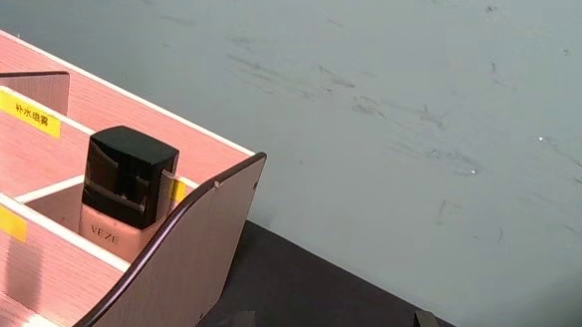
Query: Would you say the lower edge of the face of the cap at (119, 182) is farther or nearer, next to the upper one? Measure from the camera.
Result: Farther.
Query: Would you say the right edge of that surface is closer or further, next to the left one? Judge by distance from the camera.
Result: Closer.
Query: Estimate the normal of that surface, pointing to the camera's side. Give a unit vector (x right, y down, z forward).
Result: [-0.24, 0.30, -0.92]
